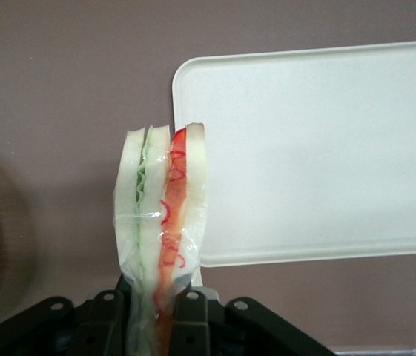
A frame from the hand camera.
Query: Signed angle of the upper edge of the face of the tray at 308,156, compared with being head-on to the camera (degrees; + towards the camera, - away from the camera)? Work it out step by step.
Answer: Normal (right, down, forward): [0.09, 0.15, -0.98]
Result: 5
